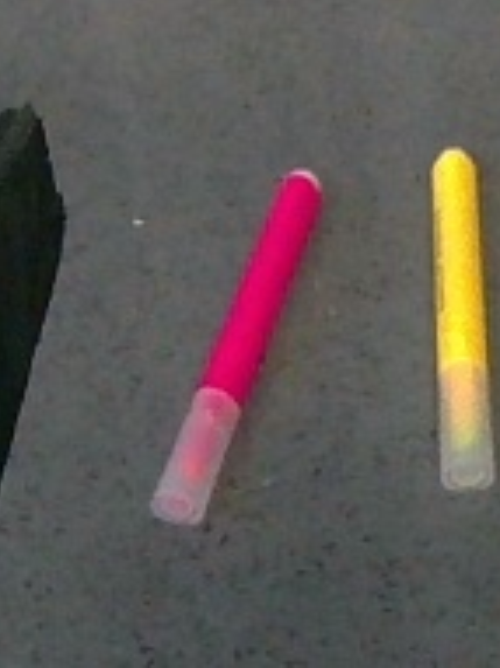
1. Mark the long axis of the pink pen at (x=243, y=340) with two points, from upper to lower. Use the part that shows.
(x=308, y=172) and (x=171, y=522)
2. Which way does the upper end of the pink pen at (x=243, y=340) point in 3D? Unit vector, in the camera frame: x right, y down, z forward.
(0.29, -0.76, 0.59)
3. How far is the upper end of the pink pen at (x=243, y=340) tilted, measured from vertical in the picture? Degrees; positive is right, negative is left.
21
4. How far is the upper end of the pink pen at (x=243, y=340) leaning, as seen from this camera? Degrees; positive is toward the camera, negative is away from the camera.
-36
